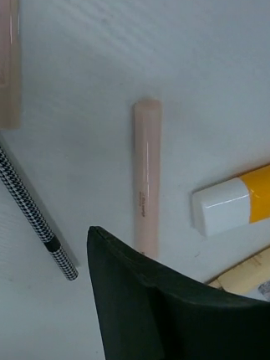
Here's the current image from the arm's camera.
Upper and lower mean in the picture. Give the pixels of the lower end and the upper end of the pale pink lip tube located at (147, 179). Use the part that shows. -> (146, 257) and (148, 98)
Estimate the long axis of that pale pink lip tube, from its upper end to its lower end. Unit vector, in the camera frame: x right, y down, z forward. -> [0.02, 0.80, 0.61]
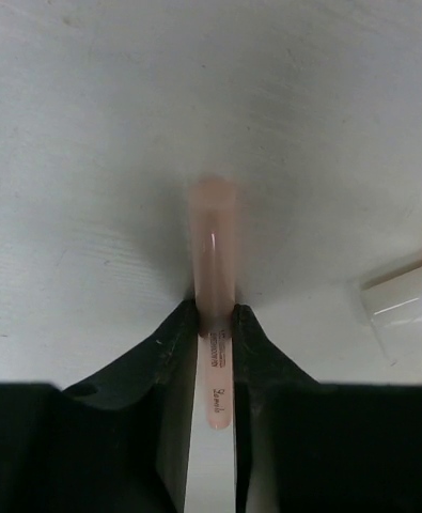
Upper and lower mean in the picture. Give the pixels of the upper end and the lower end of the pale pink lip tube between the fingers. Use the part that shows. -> (211, 177) and (219, 429)
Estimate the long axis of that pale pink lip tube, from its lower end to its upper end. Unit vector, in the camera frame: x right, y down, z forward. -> [-0.03, -0.80, -0.60]
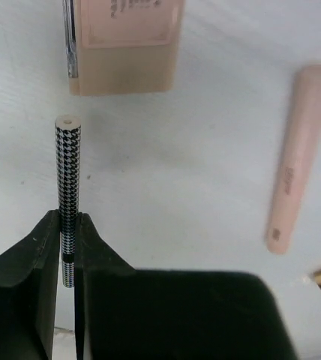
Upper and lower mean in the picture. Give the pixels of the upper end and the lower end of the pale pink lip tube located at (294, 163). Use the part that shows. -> (312, 65) and (278, 253)
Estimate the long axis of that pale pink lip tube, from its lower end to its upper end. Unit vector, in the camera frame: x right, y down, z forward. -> [-0.14, -0.73, -0.66]
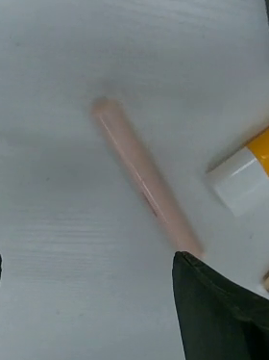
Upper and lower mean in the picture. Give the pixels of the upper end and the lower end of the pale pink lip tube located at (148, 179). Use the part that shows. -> (99, 99) and (197, 259)
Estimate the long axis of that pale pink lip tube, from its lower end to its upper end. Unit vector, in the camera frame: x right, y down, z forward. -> [-0.45, -0.69, -0.56]
